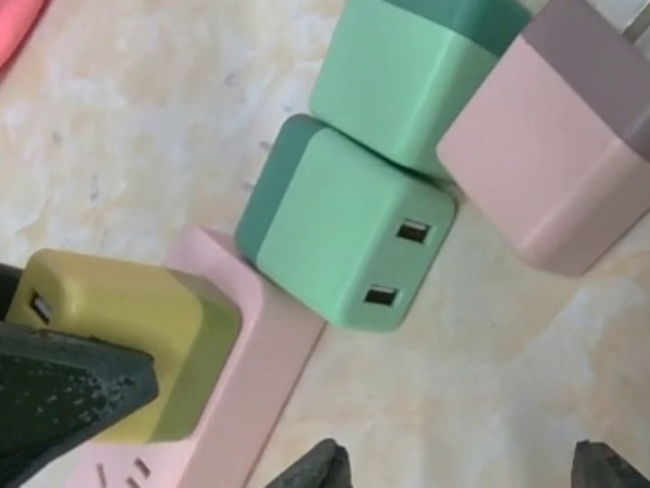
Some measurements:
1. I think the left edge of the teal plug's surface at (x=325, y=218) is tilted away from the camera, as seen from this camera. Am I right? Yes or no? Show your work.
Normal (right, down, forward): (-0.65, -0.15, -0.75)
Result: yes
